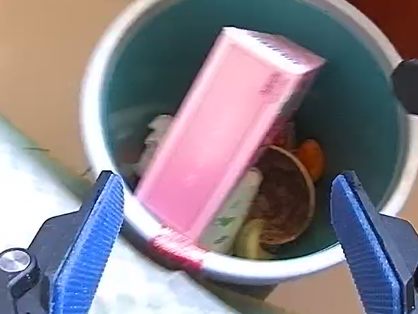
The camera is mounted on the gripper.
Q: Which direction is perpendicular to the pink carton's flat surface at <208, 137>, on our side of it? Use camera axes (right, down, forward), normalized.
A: x=-0.28, y=0.29, z=-0.92
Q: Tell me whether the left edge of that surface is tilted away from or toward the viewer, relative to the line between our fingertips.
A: away
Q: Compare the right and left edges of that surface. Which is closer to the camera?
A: right
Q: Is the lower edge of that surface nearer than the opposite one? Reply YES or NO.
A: NO
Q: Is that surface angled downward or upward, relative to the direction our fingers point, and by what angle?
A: up by 9 degrees
